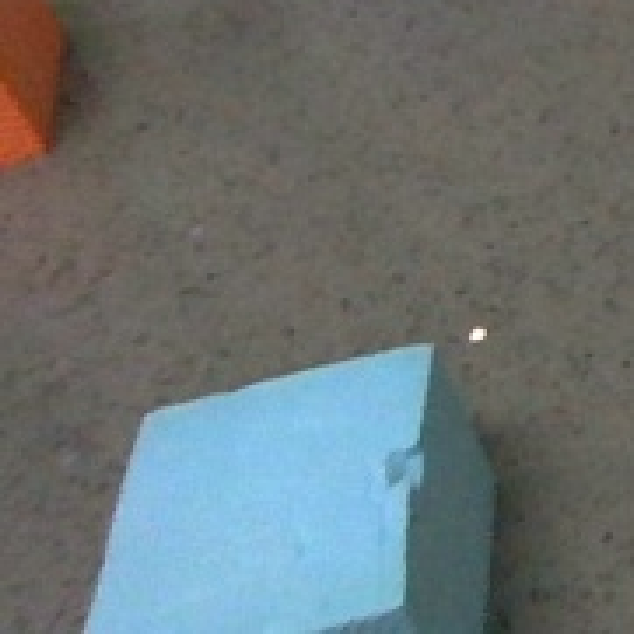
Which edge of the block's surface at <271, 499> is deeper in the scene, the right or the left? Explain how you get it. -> Normal (right, down, forward): [-0.30, -0.64, -0.71]
Result: The left edge.
